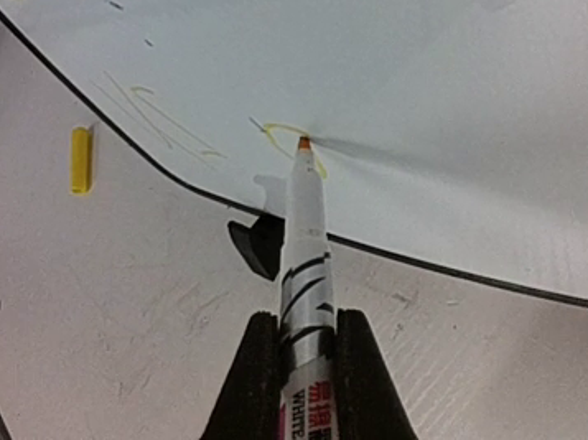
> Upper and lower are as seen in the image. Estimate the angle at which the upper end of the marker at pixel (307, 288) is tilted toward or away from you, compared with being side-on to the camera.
45° away.
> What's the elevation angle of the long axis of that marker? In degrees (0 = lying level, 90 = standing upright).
29°.
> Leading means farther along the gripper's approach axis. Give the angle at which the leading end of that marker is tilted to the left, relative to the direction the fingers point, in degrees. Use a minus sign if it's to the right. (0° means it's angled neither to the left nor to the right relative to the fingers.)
1
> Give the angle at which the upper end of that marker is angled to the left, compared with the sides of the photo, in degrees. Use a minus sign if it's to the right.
1
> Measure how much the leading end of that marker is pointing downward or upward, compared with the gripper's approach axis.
2° down.
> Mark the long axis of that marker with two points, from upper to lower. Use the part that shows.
(304, 137) and (311, 439)
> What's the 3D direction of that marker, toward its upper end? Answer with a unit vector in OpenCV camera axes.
x=0.00, y=-0.67, z=0.74
